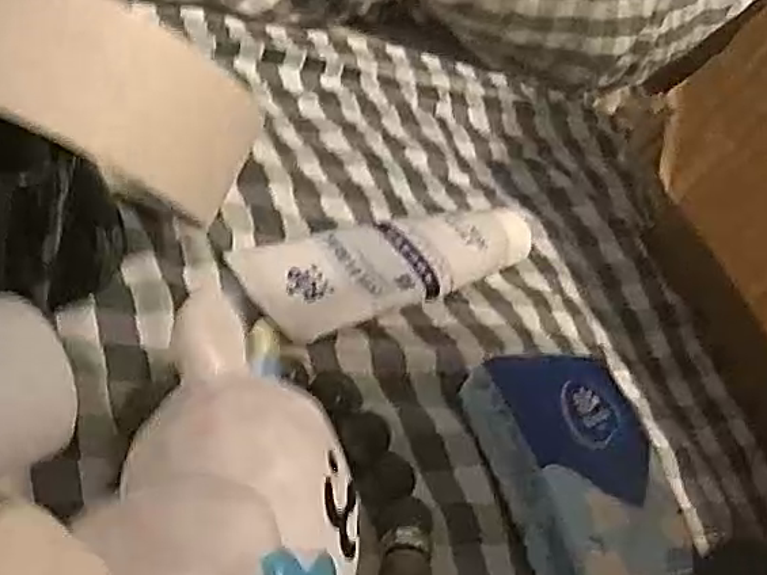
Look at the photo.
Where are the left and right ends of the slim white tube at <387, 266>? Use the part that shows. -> <242, 311> and <531, 225>
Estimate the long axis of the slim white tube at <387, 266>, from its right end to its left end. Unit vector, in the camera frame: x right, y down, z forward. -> x=-0.72, y=0.24, z=-0.65
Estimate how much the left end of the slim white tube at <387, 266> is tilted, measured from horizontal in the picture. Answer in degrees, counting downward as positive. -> 17
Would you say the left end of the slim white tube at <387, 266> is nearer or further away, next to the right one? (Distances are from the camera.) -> Nearer
